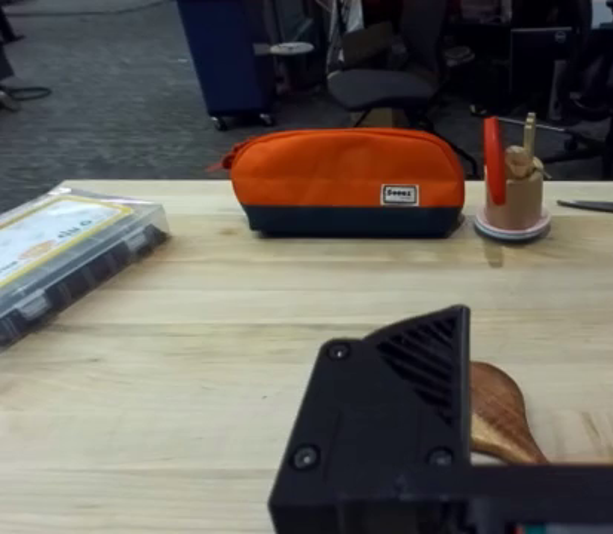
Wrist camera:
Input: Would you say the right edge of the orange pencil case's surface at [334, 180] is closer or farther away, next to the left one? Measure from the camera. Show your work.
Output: Normal (right, down, forward): [-0.27, 0.24, -0.93]
Result: closer
